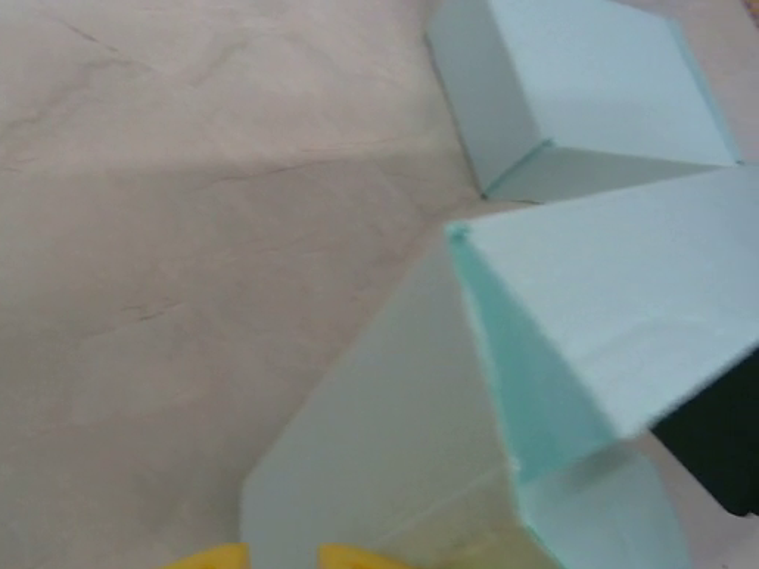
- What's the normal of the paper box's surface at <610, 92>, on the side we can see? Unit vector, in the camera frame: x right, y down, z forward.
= (0.52, -0.41, -0.75)
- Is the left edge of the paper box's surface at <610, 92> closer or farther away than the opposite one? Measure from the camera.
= Closer.
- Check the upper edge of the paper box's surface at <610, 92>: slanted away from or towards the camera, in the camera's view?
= Away.
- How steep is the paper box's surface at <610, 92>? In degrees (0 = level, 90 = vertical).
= 1°.
